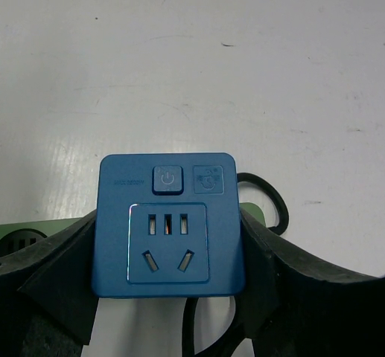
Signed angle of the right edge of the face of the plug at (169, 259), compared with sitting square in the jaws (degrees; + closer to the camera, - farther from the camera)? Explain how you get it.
Normal (right, down, forward): (0.08, -0.31, -0.95)
Line between the fingertips: (1.00, 0.00, 0.03)
Result: -3
